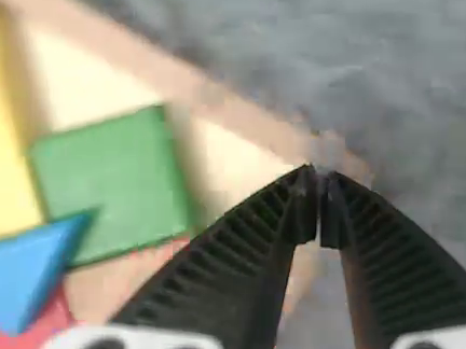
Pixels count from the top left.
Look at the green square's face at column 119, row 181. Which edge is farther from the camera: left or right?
Left.
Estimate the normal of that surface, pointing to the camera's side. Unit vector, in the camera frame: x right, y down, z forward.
(-0.24, 0.16, -0.96)
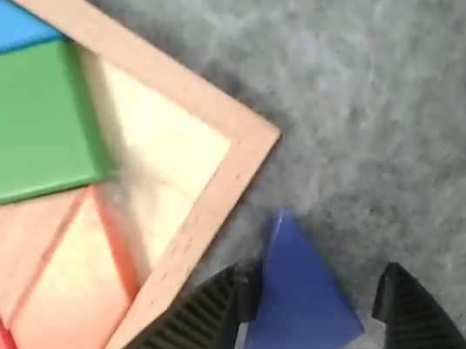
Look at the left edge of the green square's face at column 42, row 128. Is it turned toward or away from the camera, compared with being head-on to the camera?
Away.
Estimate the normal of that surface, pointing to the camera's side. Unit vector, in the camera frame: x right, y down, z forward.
(-0.08, 0.05, -1.00)
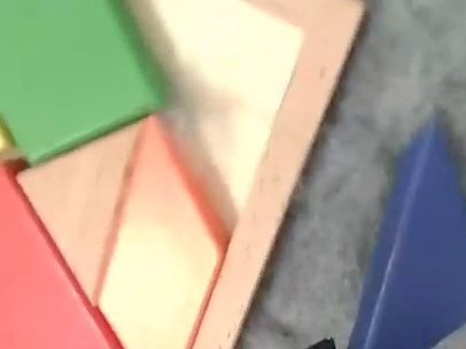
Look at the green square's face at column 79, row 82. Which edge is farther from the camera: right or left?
Left.
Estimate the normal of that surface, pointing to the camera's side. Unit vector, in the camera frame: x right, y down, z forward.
(-0.30, 0.08, -0.95)
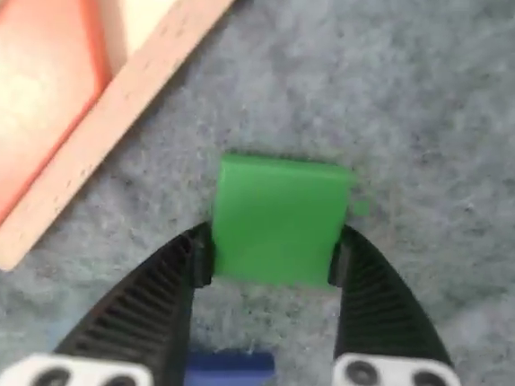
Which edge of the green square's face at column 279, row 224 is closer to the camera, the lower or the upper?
Upper.
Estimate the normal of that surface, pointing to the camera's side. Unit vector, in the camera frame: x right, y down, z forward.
(0.02, 0.43, -0.90)
